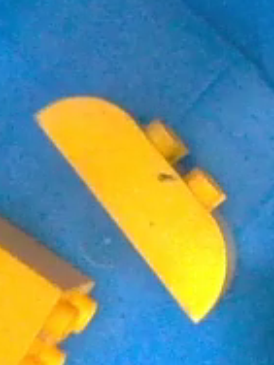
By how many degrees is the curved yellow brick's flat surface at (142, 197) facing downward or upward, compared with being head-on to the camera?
3 deg upward

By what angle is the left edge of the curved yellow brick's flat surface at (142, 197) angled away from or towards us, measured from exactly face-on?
11 deg away from us

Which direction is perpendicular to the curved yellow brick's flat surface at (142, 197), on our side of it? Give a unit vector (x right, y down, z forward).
(-0.19, -0.06, -0.98)

